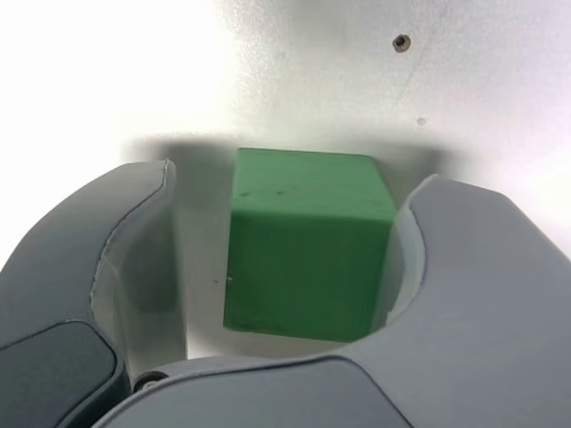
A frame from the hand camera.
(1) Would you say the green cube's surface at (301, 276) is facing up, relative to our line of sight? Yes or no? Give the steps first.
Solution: Normal (right, down, forward): [0.03, 0.33, -0.94]
Result: No
